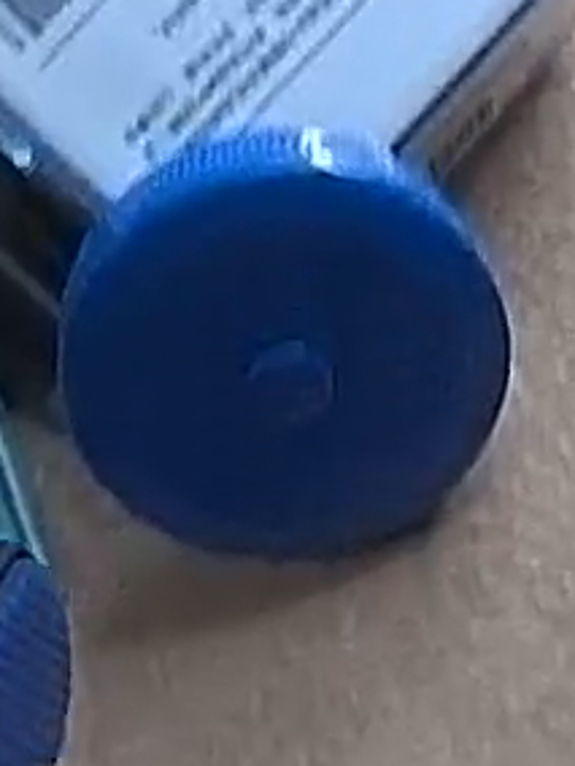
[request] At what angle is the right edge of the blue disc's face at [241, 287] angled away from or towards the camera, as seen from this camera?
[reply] Away by 4 degrees.
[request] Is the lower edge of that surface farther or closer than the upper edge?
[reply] Farther.
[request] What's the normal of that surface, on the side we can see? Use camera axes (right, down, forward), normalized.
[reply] x=0.08, y=0.48, z=-0.87
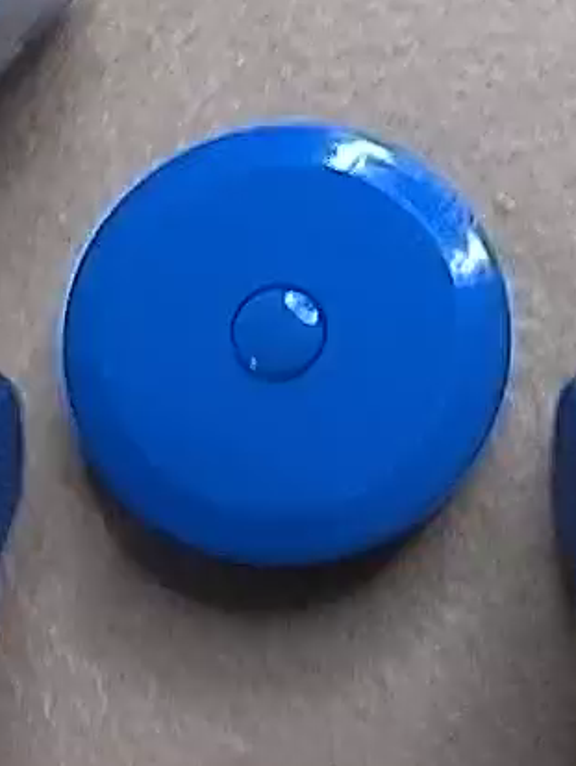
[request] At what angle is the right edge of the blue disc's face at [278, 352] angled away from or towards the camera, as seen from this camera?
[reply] Towards by 5 degrees.
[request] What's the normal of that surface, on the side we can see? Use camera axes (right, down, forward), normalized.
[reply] x=-0.09, y=0.01, z=-1.00
